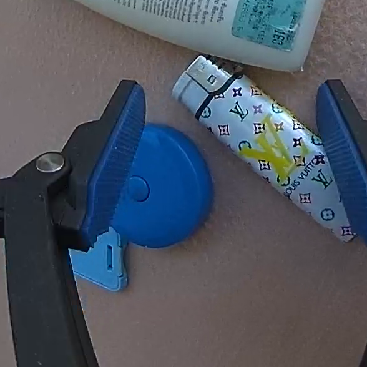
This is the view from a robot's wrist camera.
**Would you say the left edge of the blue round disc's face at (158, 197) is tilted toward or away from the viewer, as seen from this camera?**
away from the viewer

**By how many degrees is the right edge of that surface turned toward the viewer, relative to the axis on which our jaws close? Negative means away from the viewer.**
20

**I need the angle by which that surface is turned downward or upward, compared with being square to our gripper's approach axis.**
29 degrees upward

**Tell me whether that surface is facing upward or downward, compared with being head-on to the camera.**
downward

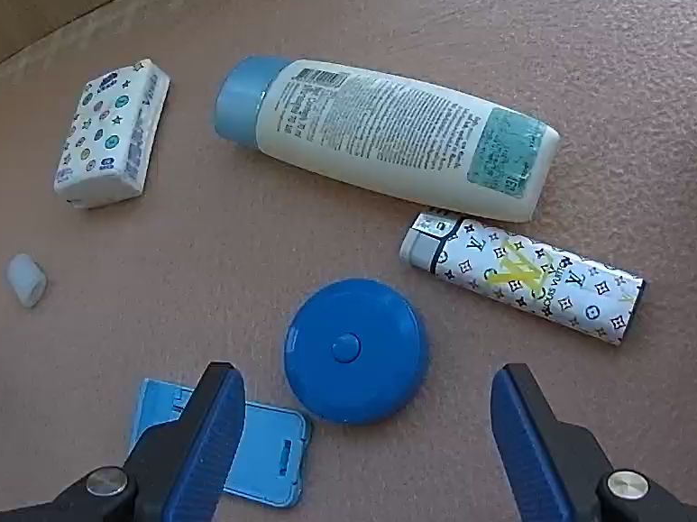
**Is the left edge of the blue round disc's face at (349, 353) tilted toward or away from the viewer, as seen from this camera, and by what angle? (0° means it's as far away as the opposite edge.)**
23 degrees away from the viewer

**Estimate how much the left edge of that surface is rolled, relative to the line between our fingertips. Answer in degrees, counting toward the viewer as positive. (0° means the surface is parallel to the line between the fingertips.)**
-21

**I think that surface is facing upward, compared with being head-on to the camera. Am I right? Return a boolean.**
true

